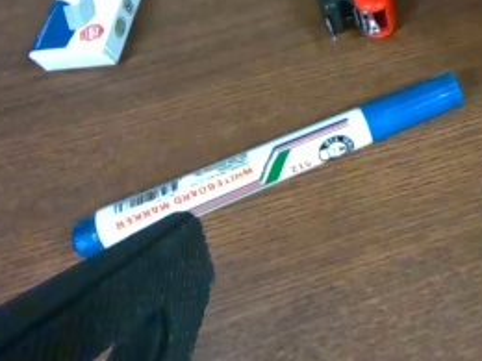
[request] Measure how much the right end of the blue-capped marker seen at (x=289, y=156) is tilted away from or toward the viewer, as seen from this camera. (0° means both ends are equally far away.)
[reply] toward by 4°
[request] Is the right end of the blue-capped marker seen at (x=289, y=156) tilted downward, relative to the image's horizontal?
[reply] no
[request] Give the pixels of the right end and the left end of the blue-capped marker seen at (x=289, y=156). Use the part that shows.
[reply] (x=461, y=89) and (x=72, y=240)
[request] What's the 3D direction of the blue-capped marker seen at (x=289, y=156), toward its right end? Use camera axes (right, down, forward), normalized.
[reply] x=0.93, y=-0.35, z=-0.14
